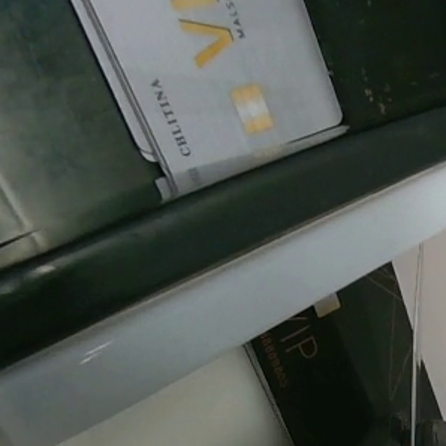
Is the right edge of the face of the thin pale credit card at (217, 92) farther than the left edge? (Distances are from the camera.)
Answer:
Yes.
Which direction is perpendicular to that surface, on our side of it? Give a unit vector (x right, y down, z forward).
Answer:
[0.37, -0.06, -0.93]
